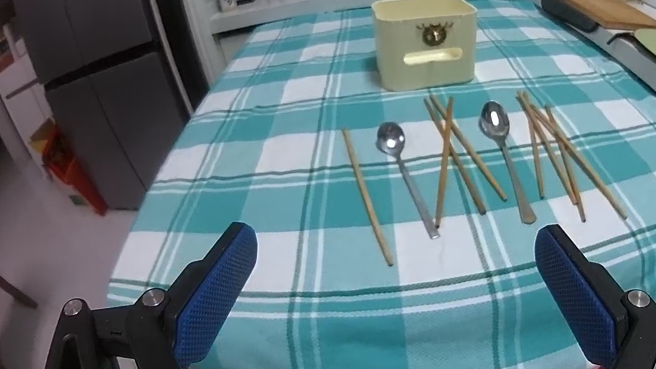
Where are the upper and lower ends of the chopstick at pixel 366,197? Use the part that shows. 343,128 and 390,266
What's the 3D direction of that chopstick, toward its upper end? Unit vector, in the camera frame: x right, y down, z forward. (-0.14, -0.66, 0.73)
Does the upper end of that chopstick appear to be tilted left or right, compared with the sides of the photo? left
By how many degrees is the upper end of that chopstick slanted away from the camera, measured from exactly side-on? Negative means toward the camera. 46
